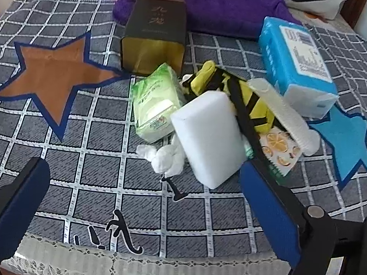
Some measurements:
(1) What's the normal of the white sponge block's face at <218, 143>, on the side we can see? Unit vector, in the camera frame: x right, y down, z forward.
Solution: (0.49, 0.23, -0.84)
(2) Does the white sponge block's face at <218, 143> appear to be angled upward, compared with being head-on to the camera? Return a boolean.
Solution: false
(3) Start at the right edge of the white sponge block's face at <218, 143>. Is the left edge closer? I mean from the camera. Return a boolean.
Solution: true
